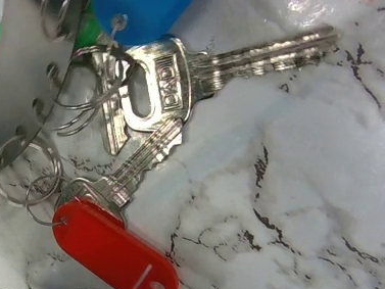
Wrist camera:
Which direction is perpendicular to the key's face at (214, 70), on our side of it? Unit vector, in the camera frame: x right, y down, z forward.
x=-0.20, y=0.13, z=-0.97
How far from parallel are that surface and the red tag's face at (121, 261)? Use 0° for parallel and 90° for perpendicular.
1°.
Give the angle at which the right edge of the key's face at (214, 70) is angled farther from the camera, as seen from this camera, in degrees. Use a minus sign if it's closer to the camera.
-9
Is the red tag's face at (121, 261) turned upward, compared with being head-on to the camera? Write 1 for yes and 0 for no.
0
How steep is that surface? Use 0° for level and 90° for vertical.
1°.
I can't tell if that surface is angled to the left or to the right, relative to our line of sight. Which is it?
Left.
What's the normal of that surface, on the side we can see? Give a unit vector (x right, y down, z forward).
x=-0.20, y=0.14, z=-0.97
